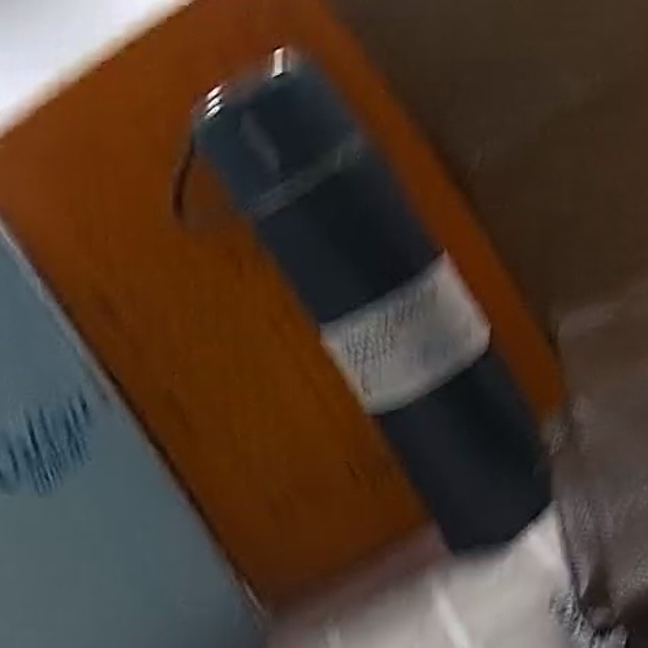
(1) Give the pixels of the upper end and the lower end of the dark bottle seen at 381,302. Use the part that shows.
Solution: 233,78 and 511,538
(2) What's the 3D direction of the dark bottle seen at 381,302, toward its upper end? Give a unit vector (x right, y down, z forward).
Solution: (-0.52, -0.84, -0.13)
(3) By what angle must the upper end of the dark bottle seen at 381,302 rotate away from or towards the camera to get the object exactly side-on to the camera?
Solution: turn it 9° away from the camera
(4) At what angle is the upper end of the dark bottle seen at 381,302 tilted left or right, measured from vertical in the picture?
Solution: 31° left
